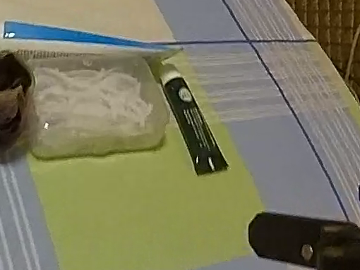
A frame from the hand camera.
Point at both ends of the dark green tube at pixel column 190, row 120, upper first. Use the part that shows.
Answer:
column 164, row 66 and column 214, row 174
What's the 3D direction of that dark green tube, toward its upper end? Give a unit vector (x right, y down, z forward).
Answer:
x=-0.39, y=-0.86, z=0.32
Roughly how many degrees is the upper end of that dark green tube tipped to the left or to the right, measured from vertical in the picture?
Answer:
25 deg left
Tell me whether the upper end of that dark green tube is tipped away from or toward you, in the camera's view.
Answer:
Away
